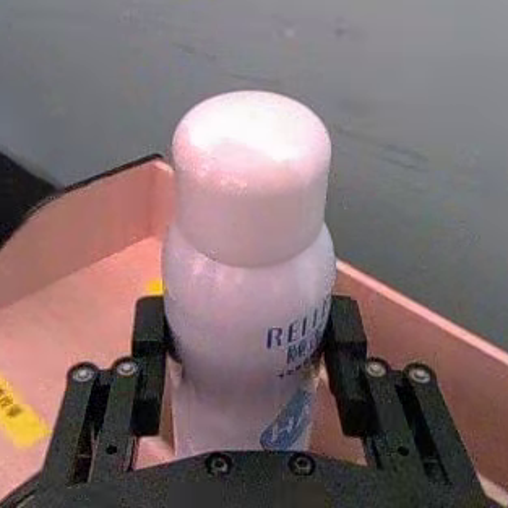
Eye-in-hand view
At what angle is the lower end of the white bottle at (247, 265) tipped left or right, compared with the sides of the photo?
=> 1 degree left.
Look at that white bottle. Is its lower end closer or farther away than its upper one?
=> Farther away.
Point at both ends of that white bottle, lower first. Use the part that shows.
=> (242, 460) and (250, 91)
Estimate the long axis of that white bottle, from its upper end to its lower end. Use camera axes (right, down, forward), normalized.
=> x=-0.03, y=0.84, z=0.55
